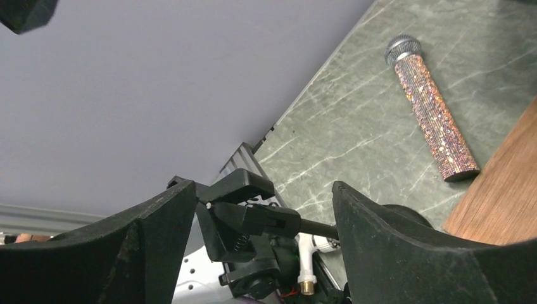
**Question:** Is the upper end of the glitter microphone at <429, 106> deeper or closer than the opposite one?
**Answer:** deeper

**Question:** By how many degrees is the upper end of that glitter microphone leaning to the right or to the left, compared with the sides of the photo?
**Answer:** left by 24°

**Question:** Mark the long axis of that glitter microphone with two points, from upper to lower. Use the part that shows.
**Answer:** <397, 36> and <462, 179>

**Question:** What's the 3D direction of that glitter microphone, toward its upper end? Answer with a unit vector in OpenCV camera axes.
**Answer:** [-0.09, -0.88, 0.46]

